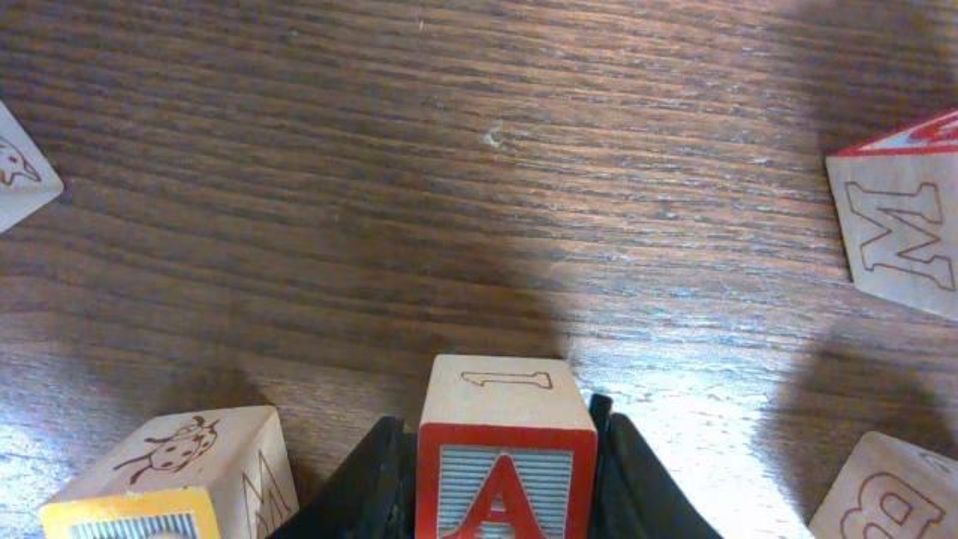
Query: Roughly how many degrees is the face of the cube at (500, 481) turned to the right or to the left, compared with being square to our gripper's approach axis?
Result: 2° to the left.
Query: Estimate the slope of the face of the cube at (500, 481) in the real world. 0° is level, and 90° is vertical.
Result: 3°.
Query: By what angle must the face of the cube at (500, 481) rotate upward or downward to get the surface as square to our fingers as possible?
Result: Turn it 15° downward.
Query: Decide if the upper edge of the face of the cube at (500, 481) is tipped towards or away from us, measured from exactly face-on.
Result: Towards us.
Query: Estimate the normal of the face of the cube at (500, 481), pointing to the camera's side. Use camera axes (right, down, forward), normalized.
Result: [-0.03, 0.17, -0.99]
